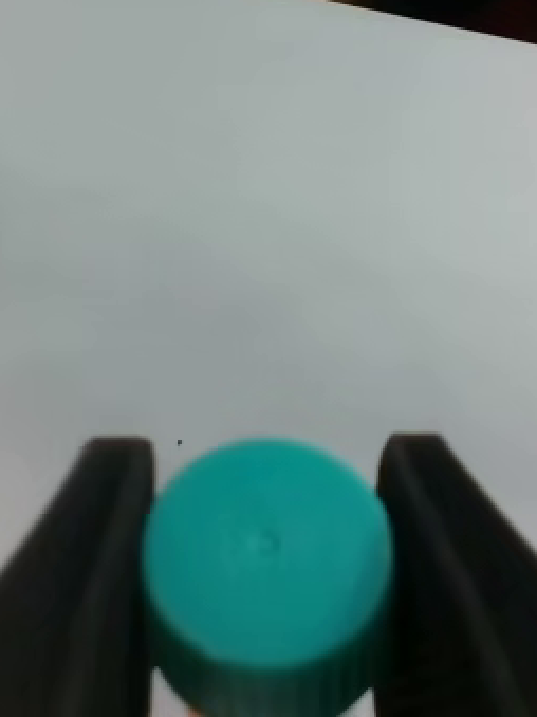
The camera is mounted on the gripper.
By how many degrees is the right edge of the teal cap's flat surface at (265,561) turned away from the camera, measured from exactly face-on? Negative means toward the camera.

0

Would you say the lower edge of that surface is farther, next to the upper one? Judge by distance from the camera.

nope

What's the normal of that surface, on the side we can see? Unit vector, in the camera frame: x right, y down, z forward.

[0.00, -0.66, -0.75]

